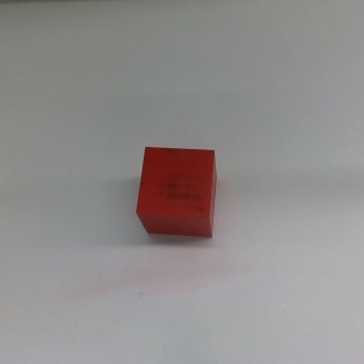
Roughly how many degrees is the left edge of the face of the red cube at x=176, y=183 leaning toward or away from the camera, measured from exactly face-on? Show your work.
Normal (right, down, forward): (-0.06, -0.34, -0.94)
Result: 5° away
